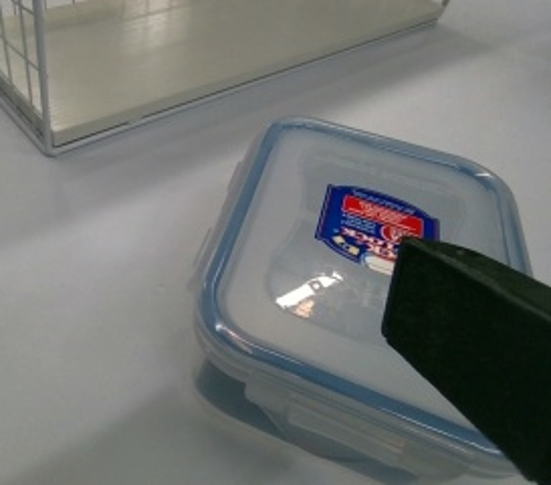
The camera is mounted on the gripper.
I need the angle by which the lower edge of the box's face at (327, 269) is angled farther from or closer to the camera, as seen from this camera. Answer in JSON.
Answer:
{"direction": "closer", "degrees": 40}
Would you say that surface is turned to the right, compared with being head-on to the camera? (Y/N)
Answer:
Y
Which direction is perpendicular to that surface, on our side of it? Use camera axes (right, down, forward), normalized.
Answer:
[0.29, -0.64, -0.71]
